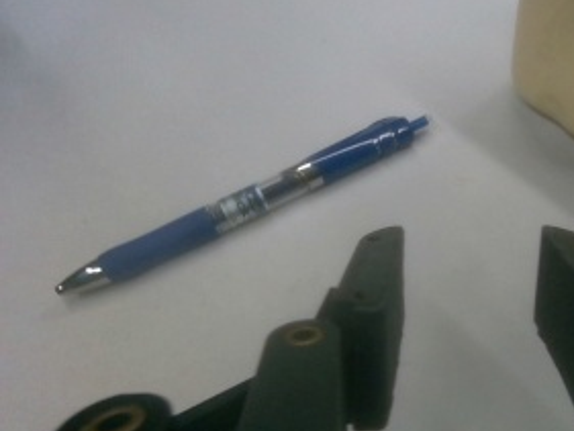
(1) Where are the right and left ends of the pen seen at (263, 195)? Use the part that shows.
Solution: (425, 116) and (59, 295)
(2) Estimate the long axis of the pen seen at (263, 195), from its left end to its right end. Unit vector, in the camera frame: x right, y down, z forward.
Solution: [0.88, -0.47, 0.05]
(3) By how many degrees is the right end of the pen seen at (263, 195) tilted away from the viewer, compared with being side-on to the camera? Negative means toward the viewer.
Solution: 2
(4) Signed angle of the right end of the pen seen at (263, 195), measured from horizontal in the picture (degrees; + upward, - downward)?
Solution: 26
